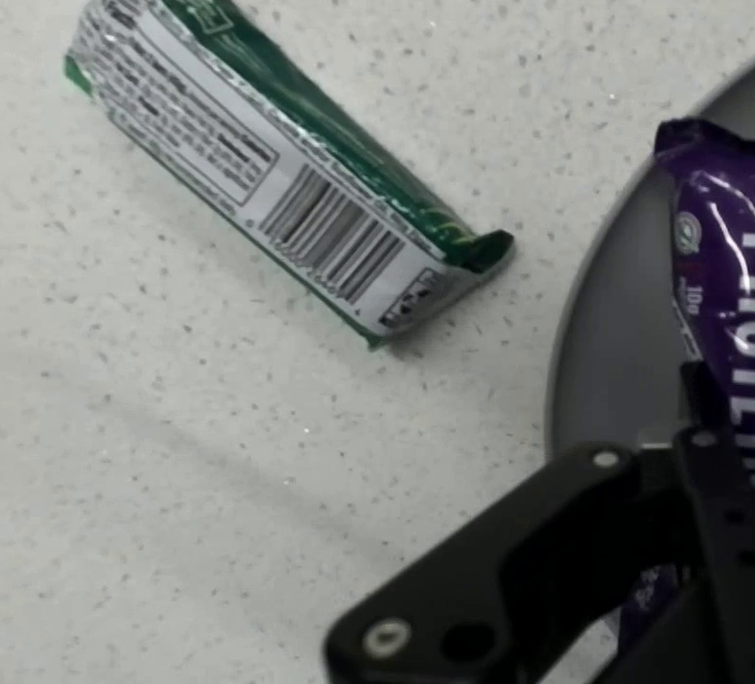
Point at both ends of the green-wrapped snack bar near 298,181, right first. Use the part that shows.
457,319 and 89,1
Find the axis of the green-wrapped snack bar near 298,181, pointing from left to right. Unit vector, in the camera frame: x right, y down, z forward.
(0.75, 0.66, -0.03)
